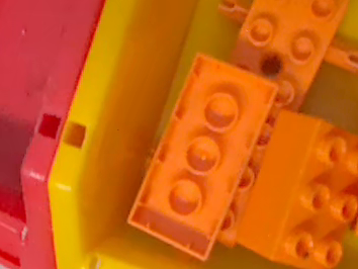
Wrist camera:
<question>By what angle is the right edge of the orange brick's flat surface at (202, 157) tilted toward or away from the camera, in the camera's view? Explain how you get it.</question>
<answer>Normal (right, down, forward): (-0.16, -0.11, -0.98)
Result: 7 deg toward the camera.</answer>
